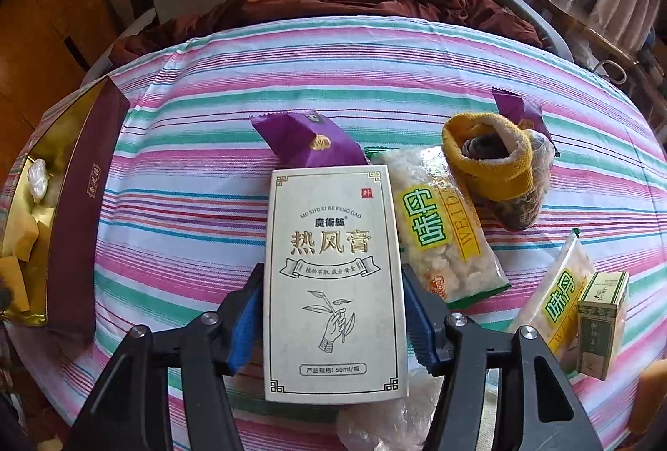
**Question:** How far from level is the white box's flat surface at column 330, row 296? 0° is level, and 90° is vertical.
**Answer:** 2 degrees

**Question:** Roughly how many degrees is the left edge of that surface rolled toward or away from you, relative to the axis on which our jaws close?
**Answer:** away by 4 degrees

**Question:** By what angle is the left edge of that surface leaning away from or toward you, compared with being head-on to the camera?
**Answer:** away by 4 degrees

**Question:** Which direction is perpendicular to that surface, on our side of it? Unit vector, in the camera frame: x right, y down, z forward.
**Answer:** x=-0.06, y=-0.37, z=-0.93

